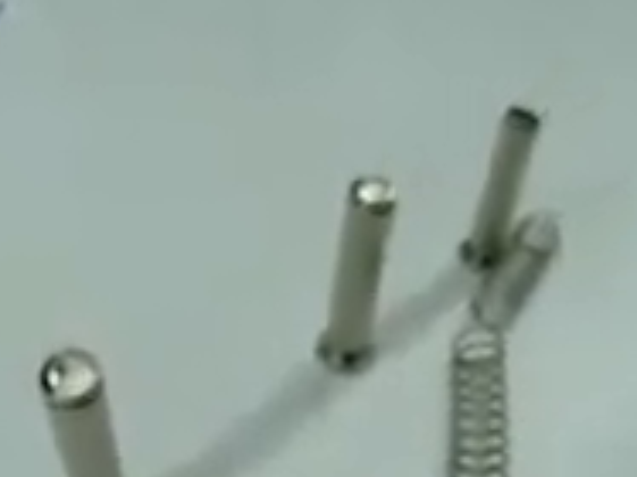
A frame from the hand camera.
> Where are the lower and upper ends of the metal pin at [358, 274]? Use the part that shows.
[343, 371] and [373, 177]
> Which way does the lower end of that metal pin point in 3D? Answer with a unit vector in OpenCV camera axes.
(-0.08, 0.79, 0.61)
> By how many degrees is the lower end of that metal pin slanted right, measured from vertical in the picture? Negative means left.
-9
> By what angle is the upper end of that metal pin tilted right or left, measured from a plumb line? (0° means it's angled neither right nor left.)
1 degree left
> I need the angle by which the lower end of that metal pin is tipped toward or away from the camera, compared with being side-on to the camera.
41 degrees away
